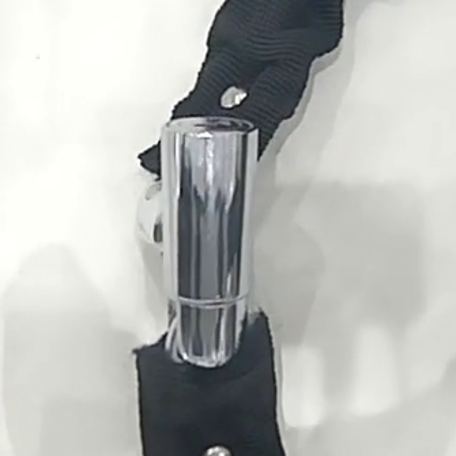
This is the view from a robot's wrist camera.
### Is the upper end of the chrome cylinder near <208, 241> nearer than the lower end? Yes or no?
Yes.

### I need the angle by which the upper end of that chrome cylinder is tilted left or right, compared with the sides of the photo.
2 deg right.

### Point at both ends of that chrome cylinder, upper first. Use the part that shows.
<213, 114> and <203, 366>

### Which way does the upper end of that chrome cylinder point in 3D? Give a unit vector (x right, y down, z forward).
(0.05, -0.96, -0.26)

